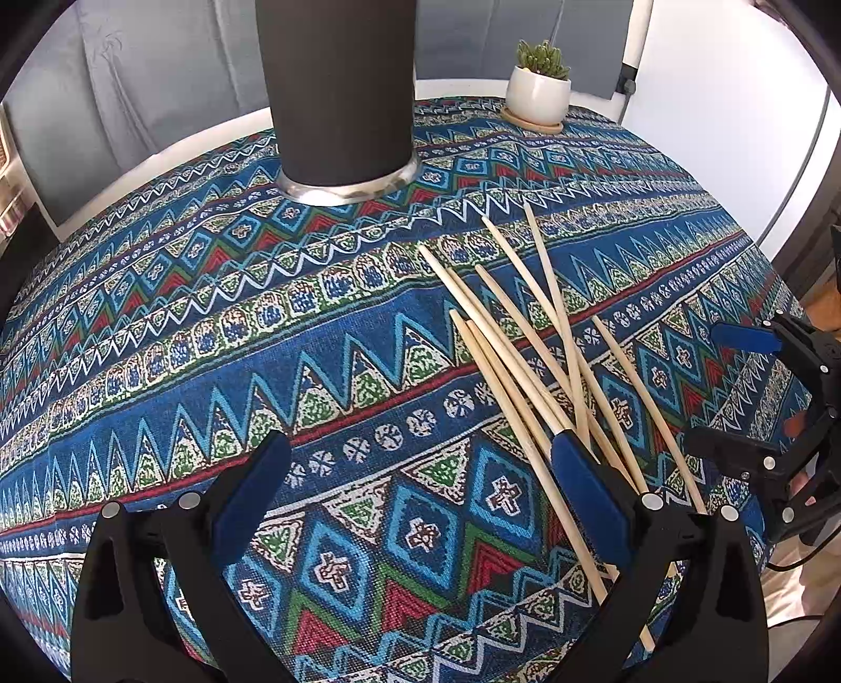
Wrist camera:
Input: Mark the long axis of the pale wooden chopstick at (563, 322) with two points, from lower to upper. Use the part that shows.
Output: (586, 447) and (524, 200)
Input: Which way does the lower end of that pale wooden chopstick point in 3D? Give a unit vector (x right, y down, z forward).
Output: (-0.04, 0.84, -0.54)
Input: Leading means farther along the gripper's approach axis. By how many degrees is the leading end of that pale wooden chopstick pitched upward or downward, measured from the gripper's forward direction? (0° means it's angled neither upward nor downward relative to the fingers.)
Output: up by 42 degrees
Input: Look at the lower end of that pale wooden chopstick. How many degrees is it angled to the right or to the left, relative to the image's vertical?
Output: right by 14 degrees
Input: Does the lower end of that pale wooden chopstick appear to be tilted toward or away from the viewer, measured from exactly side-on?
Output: toward
